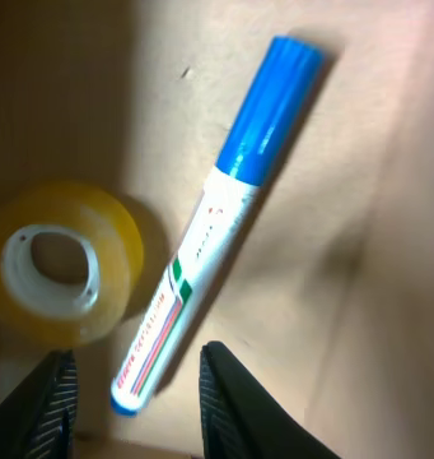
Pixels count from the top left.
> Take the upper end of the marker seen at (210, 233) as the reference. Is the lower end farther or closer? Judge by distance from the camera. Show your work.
Ends: lower (118, 412); upper (306, 43)
Axis, upper to lower (right, down, forward): (-0.43, 0.84, 0.34)
Result: farther
